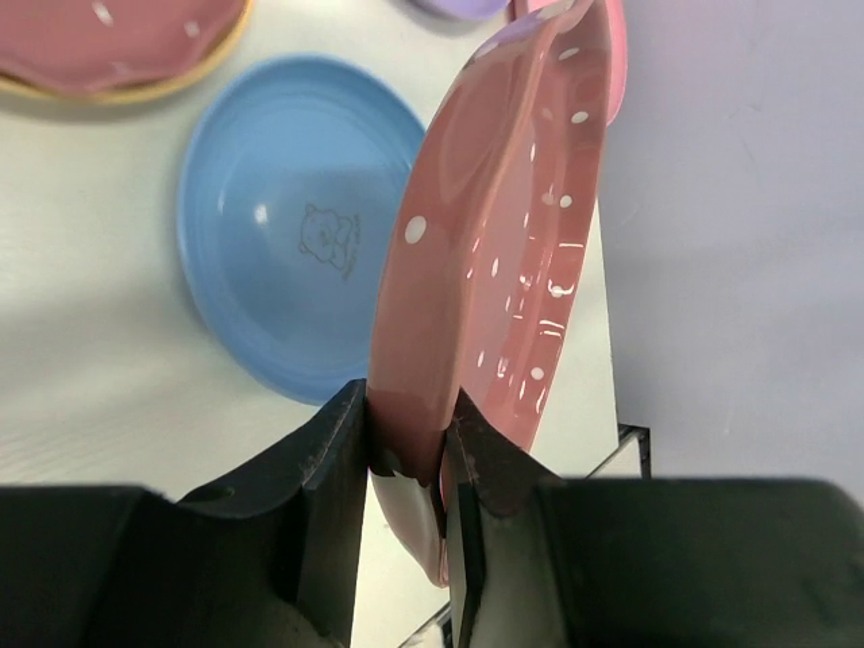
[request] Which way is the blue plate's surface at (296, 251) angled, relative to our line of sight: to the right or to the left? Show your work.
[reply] Normal (right, down, forward): (0.73, 0.01, -0.68)
Result: right
